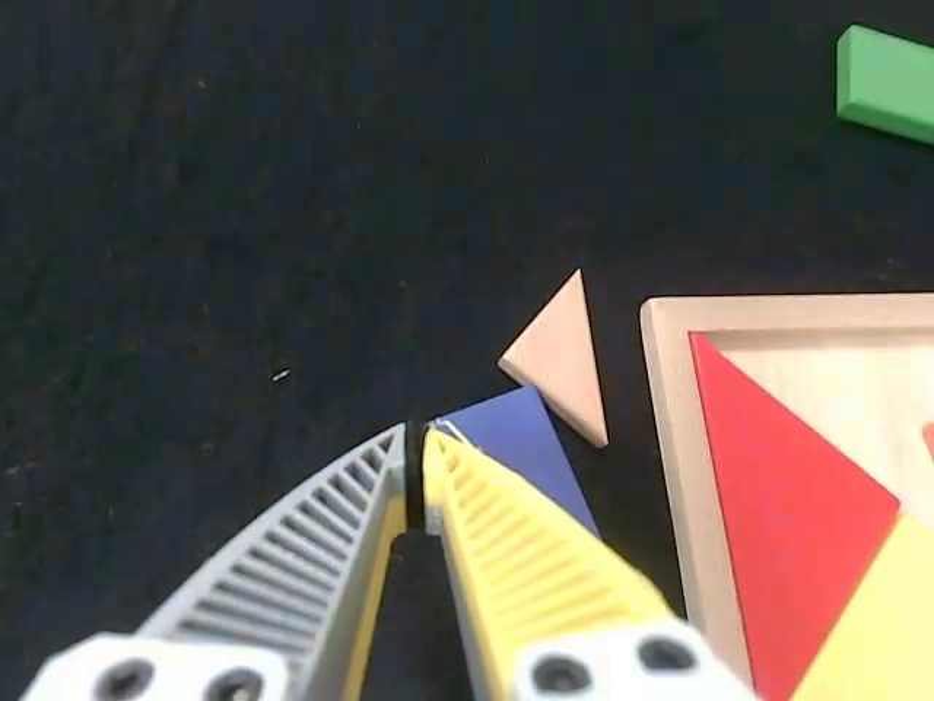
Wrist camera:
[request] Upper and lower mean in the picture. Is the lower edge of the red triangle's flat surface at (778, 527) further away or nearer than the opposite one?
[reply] Nearer
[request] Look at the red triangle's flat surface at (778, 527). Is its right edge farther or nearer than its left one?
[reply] Farther
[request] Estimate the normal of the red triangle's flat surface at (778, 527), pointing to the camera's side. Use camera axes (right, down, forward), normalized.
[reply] x=0.19, y=-0.34, z=-0.92
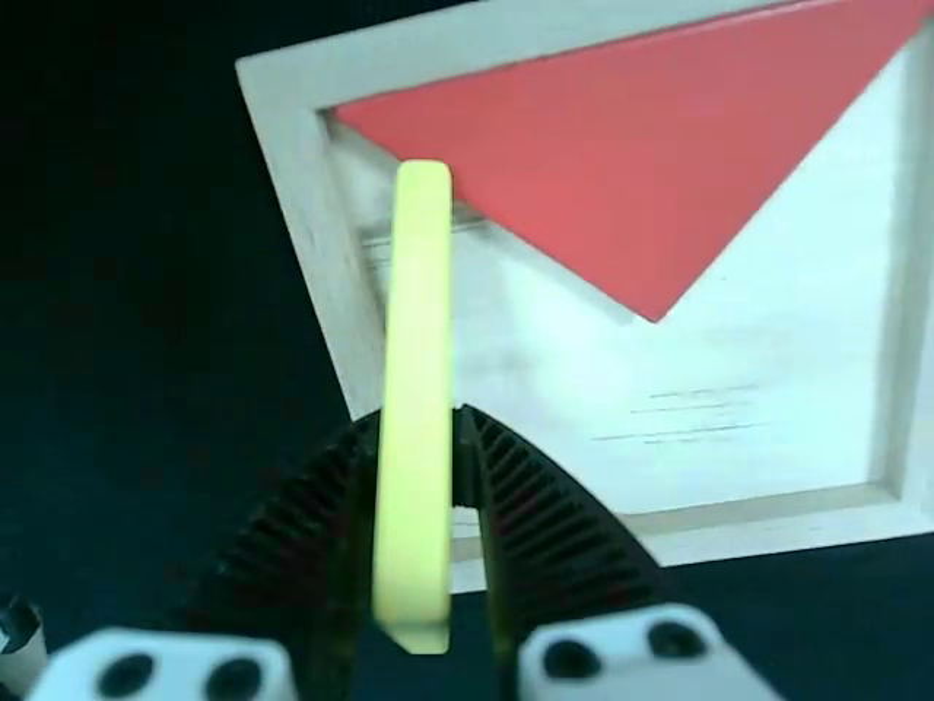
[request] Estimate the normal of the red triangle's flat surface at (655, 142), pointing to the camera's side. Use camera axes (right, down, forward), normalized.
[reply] x=0.01, y=0.46, z=-0.89
